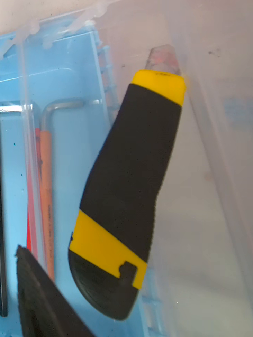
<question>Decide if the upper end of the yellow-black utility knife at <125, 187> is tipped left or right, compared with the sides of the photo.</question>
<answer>right</answer>
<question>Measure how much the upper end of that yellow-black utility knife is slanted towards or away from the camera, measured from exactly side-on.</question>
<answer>13 degrees away from the camera</answer>
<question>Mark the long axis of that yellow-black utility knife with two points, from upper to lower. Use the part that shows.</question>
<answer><158, 70> and <91, 306></answer>
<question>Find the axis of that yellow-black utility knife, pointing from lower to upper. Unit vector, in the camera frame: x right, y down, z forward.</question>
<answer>[0.27, -0.93, 0.25]</answer>
